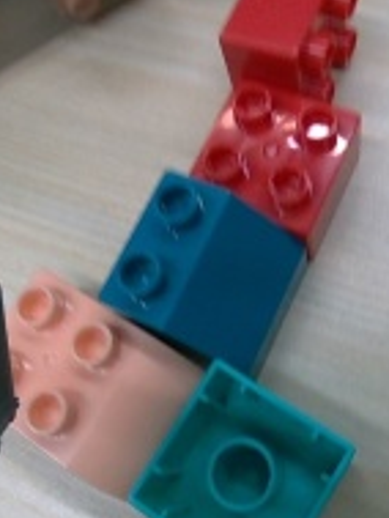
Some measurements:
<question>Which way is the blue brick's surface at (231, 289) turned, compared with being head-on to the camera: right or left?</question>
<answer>Right.</answer>
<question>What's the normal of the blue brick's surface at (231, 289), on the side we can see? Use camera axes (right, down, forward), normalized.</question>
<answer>x=0.44, y=0.03, z=-0.90</answer>
